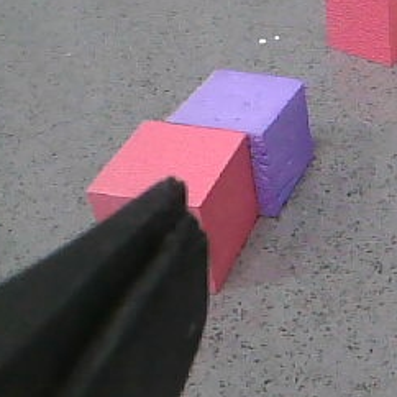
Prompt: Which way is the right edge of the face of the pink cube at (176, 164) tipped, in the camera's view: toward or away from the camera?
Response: Toward the camera.

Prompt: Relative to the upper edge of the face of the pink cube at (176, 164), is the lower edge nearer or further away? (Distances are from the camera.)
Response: Nearer.

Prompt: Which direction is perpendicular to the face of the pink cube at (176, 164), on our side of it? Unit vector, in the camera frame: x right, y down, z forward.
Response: (-0.17, -0.75, -0.64)

